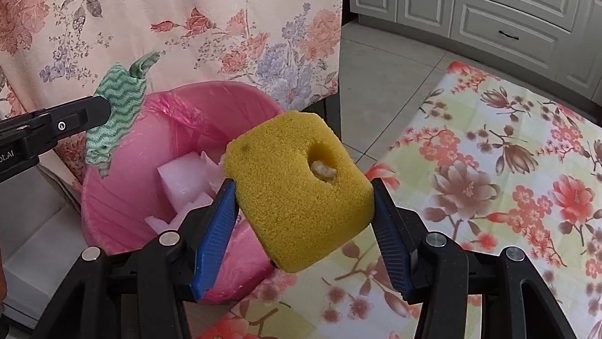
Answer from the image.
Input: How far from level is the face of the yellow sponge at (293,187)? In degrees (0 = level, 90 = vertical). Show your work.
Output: Normal (right, down, forward): x=-0.09, y=-0.45, z=-0.89
Up: x=-0.12, y=-0.59, z=-0.80
Result: 10 degrees
